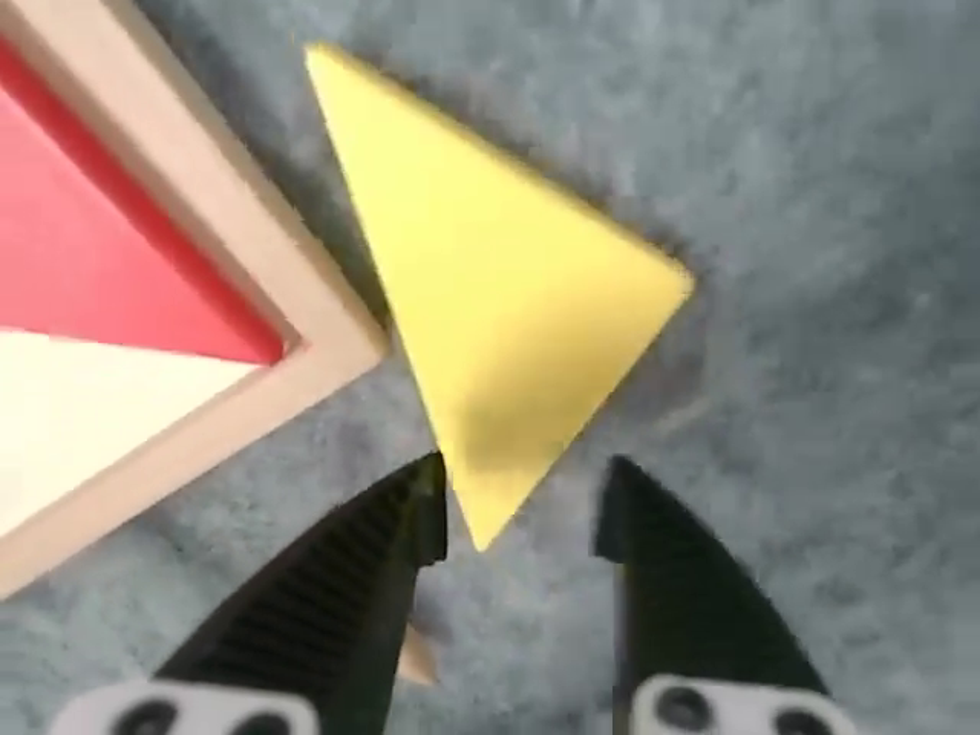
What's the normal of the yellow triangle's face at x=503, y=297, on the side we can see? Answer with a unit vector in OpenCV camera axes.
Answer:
x=-0.06, y=0.46, z=-0.88
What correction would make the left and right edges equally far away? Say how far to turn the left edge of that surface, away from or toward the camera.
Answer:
turn it toward the camera by 3°
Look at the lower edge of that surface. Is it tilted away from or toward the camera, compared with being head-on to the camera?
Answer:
away from the camera
